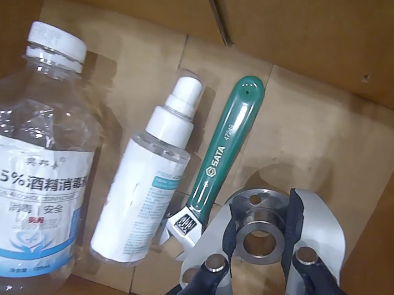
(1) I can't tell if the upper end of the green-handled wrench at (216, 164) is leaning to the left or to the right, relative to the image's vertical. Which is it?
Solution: right
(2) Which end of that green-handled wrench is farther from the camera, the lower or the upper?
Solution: lower
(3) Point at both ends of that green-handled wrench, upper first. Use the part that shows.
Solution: (255, 76) and (180, 248)
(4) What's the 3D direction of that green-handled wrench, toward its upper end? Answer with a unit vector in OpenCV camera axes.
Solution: (0.39, -0.91, -0.16)
